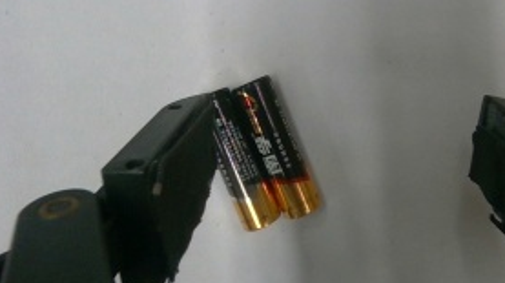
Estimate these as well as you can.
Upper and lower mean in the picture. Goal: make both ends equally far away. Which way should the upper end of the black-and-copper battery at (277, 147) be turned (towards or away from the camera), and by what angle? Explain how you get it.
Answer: Ends: upper (250, 82); lower (304, 214)
Axis, lower to upper (right, down, forward): [-0.38, -0.92, -0.07]
Result: Turn it 7 degrees away from the camera.
